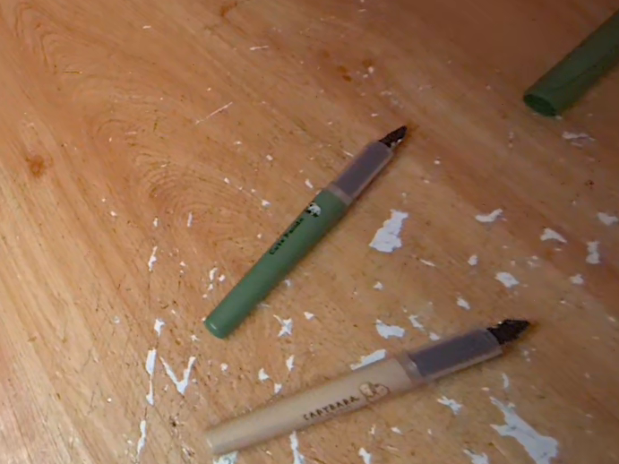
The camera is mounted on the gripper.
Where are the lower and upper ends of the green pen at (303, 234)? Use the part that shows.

(211, 333) and (404, 125)

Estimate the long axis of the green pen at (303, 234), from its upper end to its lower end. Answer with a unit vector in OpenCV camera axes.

(-0.63, 0.74, -0.24)

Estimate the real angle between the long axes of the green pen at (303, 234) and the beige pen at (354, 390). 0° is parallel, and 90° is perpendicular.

22°

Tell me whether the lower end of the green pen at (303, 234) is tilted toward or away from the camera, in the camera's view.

toward

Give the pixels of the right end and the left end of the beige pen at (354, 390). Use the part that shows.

(530, 325) and (207, 445)

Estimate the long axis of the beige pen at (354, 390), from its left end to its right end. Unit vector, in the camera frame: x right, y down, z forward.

(0.87, -0.49, 0.11)

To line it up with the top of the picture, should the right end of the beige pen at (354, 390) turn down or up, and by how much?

turn it 20° down

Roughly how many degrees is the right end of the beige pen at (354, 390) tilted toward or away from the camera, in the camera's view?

3° away

